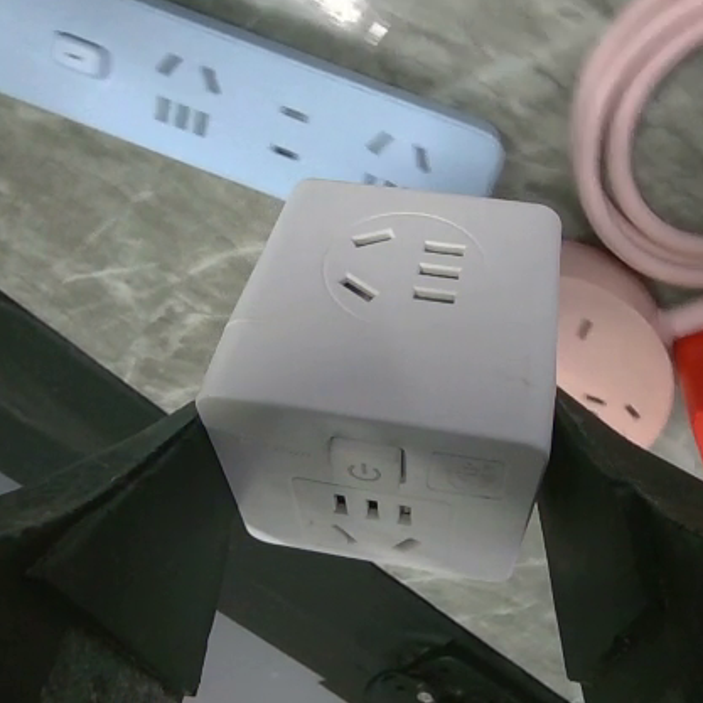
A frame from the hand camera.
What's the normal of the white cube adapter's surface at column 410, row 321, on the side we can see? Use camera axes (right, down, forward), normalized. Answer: x=-0.07, y=-0.58, z=-0.81
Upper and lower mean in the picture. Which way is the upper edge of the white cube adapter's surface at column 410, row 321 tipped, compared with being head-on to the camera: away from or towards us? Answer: away from us
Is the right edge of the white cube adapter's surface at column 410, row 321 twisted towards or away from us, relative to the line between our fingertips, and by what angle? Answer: 0 degrees
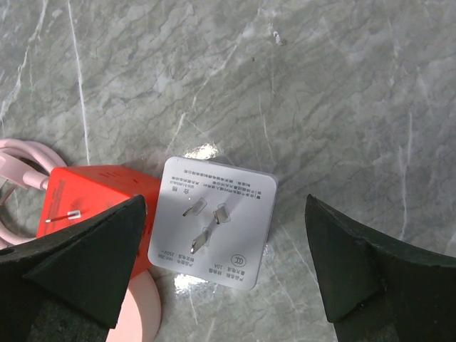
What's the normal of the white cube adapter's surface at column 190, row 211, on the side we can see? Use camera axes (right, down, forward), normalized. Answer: x=-0.22, y=0.03, z=-0.97
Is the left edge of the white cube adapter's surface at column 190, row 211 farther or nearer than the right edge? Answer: farther
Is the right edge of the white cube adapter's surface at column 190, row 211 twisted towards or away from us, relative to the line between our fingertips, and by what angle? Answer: 11 degrees towards us
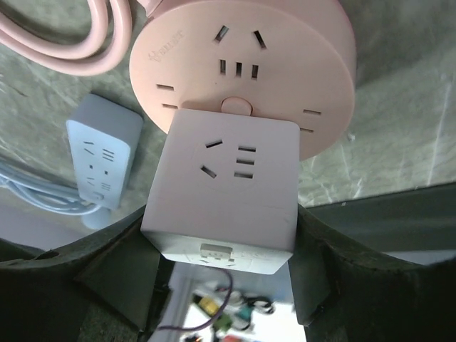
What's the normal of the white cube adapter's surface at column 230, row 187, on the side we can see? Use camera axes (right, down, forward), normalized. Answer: x=-0.01, y=-0.42, z=-0.91
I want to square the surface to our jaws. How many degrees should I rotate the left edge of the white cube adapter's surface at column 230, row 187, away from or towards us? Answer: turn it 1 degree away from us
